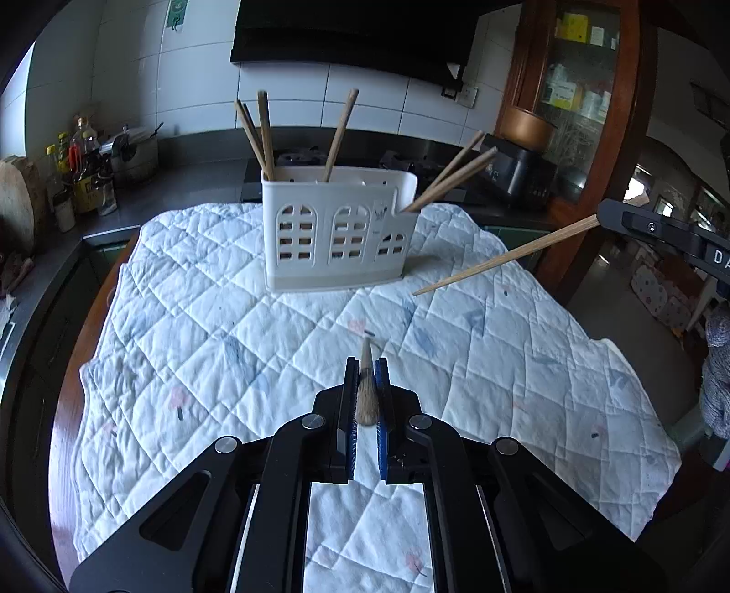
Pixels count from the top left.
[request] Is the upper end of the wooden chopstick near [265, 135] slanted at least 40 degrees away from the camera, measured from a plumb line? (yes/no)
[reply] No
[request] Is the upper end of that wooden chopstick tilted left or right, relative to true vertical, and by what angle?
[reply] Left by 7 degrees
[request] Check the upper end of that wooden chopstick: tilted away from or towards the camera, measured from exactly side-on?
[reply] Towards the camera
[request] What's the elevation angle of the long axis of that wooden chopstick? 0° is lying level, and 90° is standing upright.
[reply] 68 degrees
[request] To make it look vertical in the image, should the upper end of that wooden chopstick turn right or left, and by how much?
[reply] Turn it right by 5 degrees
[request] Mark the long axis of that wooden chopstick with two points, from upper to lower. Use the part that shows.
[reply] [262, 90] and [271, 181]
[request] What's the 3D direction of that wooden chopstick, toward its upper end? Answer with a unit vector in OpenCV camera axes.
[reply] x=0.14, y=-0.45, z=-0.88
